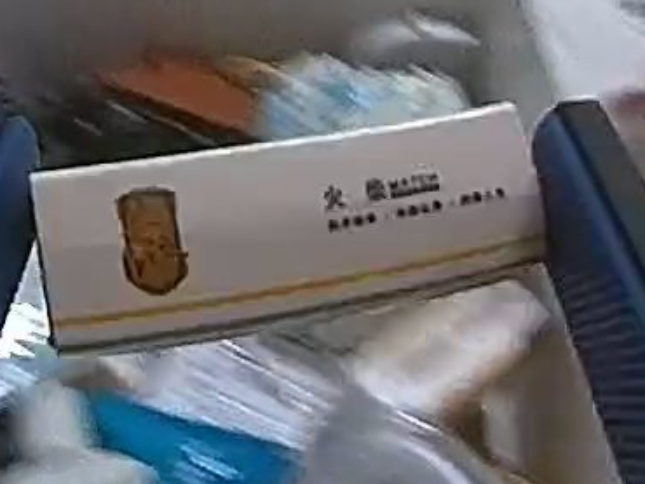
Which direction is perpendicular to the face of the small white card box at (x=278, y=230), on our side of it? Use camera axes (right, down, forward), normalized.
(0.19, -0.10, -0.98)
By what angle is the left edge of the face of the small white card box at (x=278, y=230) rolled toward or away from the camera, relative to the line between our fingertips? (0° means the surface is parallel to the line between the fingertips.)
Toward the camera by 8 degrees
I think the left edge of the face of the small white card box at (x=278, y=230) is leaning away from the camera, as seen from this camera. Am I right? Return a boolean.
False
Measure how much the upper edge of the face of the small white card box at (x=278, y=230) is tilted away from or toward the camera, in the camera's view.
Away from the camera by 6 degrees
